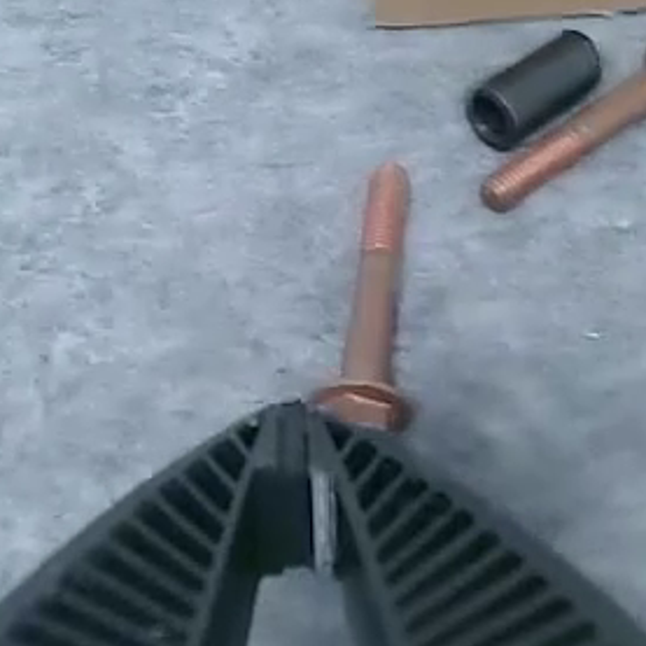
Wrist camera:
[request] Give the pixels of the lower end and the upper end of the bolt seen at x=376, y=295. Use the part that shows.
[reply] x=360, y=427 and x=393, y=165
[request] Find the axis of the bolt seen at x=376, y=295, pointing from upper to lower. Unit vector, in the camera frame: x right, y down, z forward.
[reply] x=-0.13, y=0.77, z=-0.62
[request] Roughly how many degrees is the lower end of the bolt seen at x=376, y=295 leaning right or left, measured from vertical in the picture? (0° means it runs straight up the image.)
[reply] Left by 7 degrees
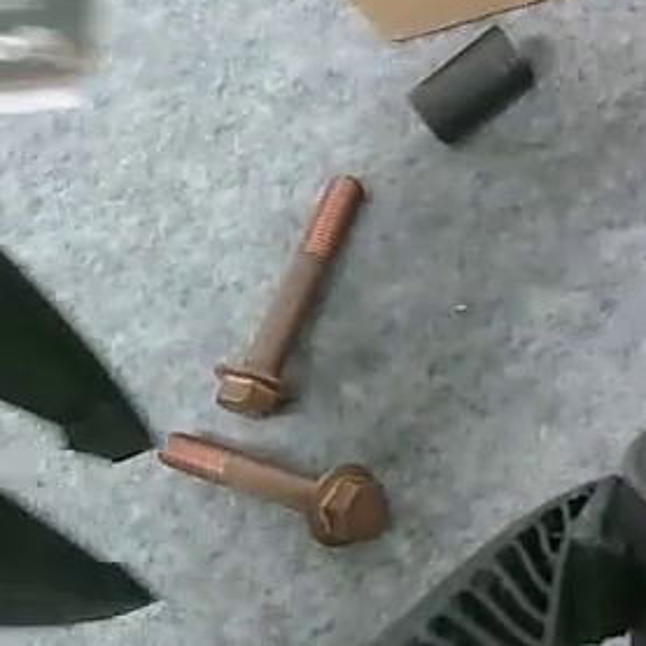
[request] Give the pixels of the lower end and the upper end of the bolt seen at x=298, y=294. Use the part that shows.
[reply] x=240, y=414 and x=353, y=178
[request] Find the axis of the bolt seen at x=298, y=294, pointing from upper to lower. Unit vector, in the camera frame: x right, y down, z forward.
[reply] x=-0.36, y=0.86, z=-0.36
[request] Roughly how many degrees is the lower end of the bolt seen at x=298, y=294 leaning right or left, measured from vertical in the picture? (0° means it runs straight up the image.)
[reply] Left by 26 degrees
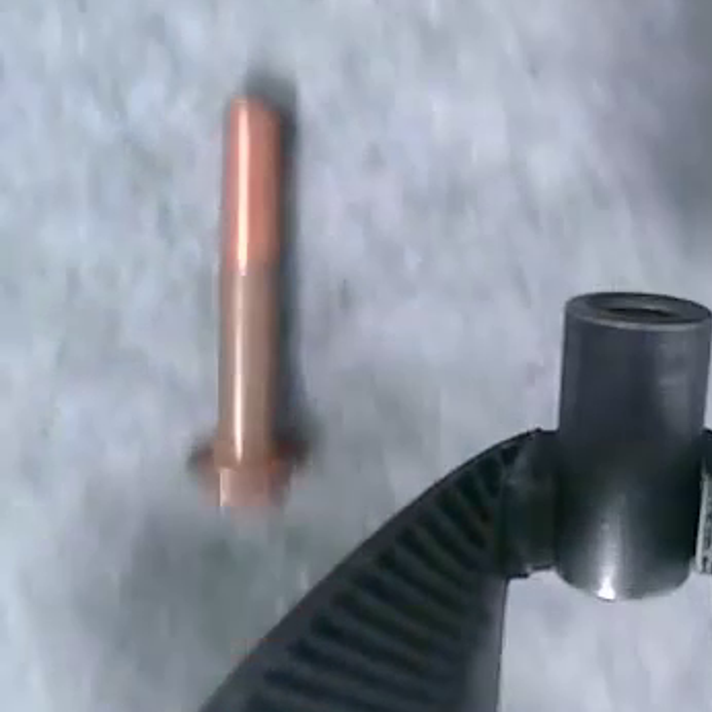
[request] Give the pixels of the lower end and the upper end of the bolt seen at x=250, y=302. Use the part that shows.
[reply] x=247, y=506 and x=252, y=98
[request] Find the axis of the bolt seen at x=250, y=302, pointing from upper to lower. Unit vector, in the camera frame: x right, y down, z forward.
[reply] x=-0.04, y=0.91, z=0.41
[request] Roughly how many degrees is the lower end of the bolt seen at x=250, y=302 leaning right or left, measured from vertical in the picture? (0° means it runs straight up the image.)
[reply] Left by 1 degree
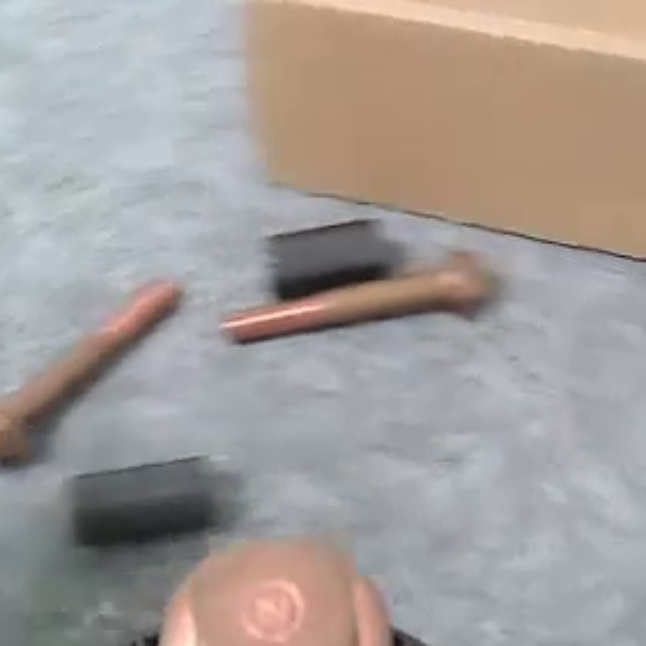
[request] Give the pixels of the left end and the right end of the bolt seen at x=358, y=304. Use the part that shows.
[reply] x=223, y=330 and x=494, y=277
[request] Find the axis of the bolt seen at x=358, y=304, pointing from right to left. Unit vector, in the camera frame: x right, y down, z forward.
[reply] x=-0.98, y=0.19, z=0.00
